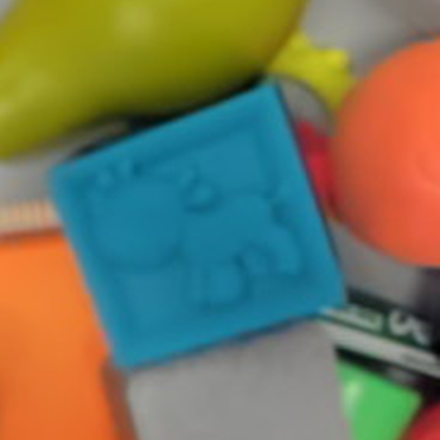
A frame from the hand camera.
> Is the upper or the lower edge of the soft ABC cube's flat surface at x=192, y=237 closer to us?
Upper
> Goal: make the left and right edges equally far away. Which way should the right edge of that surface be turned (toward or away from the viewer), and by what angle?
Turn it 2° away from the viewer
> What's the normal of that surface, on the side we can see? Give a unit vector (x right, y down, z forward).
x=-0.02, y=0.15, z=-0.99
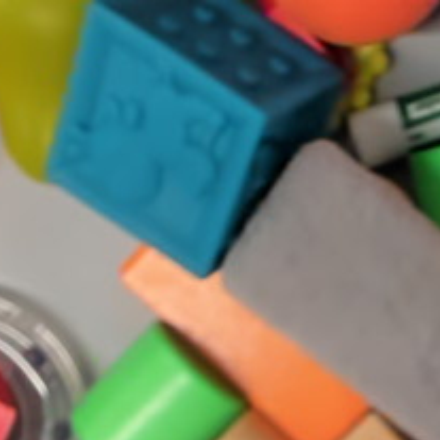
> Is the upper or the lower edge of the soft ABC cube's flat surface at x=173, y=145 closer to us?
Upper
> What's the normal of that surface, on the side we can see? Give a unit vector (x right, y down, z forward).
x=-0.51, y=0.31, z=-0.80
